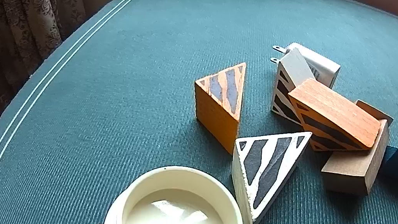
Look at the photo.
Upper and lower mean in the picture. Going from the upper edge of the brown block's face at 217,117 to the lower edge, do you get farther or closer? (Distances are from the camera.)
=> farther
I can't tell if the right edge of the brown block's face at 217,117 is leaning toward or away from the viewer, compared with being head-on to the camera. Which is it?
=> toward the viewer
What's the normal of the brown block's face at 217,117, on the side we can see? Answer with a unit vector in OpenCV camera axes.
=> (-0.83, 0.38, -0.40)
